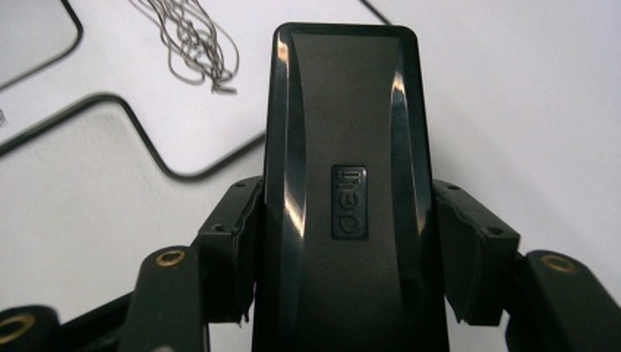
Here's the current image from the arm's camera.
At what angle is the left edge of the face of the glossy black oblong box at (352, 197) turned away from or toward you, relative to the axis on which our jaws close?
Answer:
away from me by 1 deg
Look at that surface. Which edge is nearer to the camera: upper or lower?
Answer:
the lower edge
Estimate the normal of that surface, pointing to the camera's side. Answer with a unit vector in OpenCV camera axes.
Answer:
[-0.01, -0.24, -0.97]
